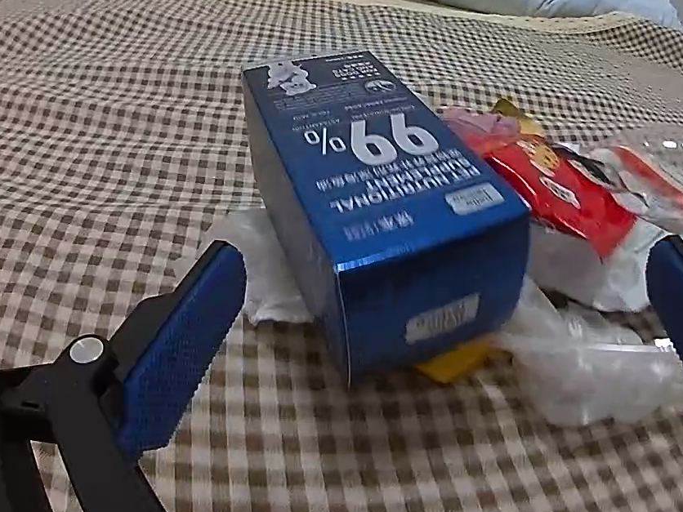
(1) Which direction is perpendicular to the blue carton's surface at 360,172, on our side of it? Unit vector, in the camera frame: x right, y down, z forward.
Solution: (-0.03, -0.64, -0.77)
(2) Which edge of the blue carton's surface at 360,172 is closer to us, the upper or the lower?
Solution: the lower edge
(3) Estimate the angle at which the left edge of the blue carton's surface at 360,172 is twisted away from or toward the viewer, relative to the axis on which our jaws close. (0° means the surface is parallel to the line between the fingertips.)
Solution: 5° toward the viewer
